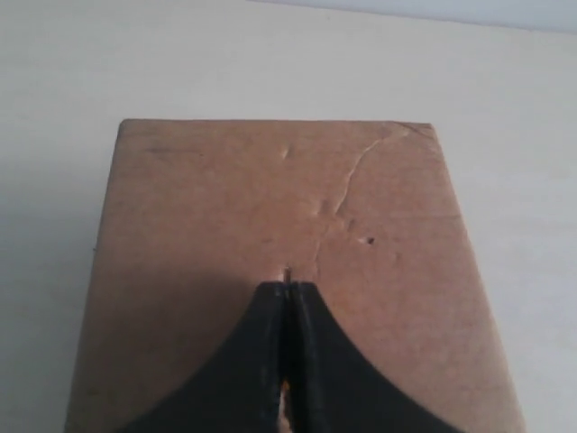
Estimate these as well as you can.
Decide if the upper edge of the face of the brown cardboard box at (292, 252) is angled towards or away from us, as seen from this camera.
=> Away from us
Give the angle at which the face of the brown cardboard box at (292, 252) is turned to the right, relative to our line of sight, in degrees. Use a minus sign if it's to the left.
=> 7
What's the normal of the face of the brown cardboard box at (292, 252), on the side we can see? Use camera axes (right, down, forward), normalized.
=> x=0.10, y=-0.49, z=-0.87
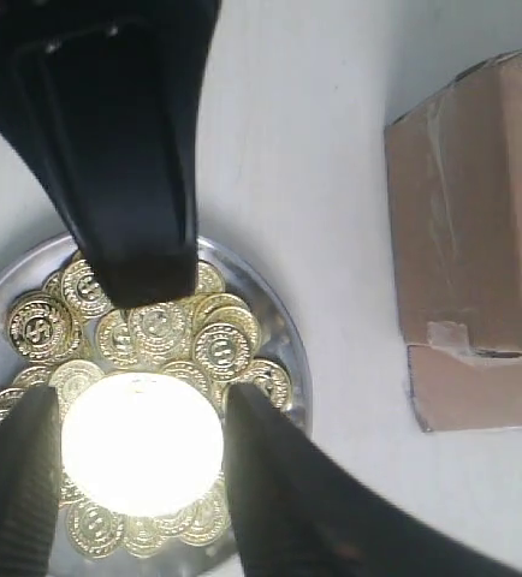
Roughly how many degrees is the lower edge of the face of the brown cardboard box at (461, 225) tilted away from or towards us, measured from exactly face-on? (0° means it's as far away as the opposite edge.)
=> Away from us by 4 deg
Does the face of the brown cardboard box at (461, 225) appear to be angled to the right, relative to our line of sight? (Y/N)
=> N
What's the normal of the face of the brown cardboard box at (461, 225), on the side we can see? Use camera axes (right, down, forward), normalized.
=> x=-0.96, y=0.06, z=-0.27
